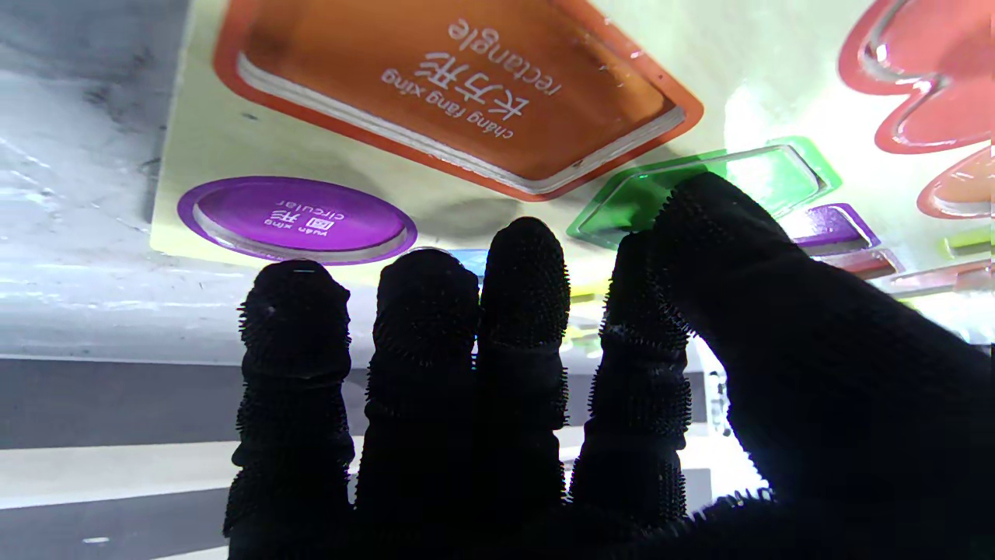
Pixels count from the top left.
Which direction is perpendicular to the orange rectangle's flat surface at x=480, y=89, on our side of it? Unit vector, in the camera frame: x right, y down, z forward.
x=0.06, y=0.96, z=-0.28
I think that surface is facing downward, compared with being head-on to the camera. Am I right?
yep
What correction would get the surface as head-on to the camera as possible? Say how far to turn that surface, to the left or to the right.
turn it to the left by 4 degrees
